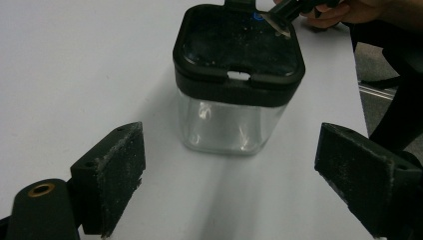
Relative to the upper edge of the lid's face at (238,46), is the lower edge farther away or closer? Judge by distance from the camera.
Closer.

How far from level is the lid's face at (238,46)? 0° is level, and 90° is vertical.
2 degrees.

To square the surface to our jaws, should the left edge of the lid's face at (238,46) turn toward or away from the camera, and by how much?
Turn it 4 degrees away from the camera.

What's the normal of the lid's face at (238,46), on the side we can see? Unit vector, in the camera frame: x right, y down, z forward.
(0.07, -0.56, -0.83)

